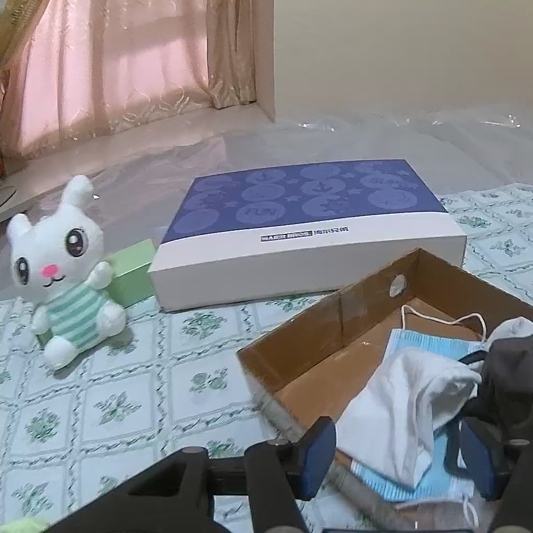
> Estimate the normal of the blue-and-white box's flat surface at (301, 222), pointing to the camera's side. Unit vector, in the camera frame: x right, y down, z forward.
[-0.15, -0.82, -0.55]
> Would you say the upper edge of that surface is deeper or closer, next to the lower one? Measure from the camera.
Deeper
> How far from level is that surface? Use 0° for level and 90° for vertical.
0 deg
